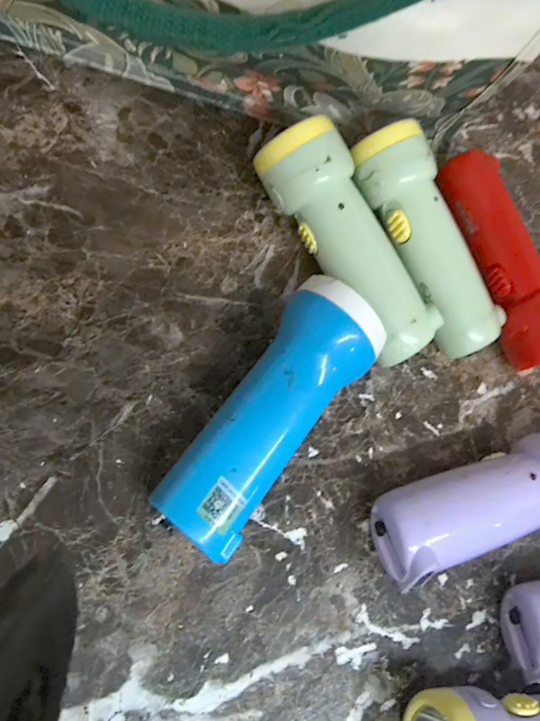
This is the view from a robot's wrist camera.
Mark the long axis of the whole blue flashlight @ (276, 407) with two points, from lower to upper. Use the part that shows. (184, 536) and (358, 293)
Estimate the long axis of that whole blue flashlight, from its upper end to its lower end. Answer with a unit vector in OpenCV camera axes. (-0.61, 0.76, -0.22)
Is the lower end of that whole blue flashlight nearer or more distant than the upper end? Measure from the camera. Nearer
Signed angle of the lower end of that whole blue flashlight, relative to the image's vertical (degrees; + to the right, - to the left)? -36
